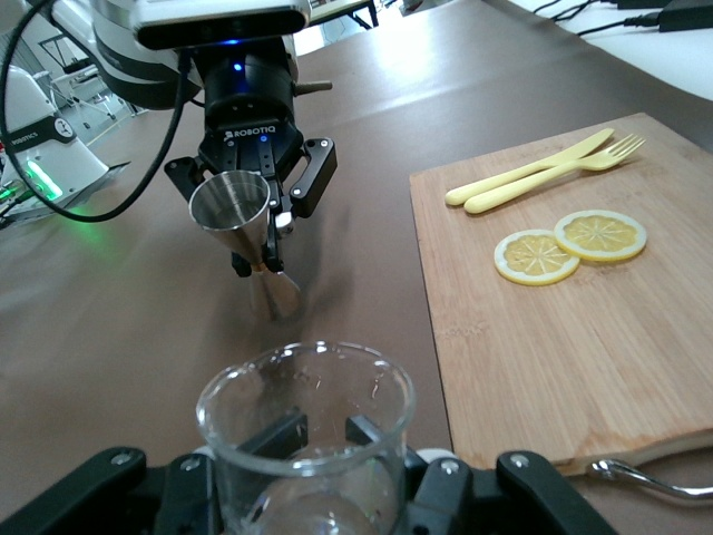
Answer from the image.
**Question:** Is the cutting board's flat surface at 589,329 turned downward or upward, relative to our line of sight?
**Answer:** up

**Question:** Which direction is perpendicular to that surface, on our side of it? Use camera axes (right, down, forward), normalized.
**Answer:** (-0.30, -0.76, -0.58)

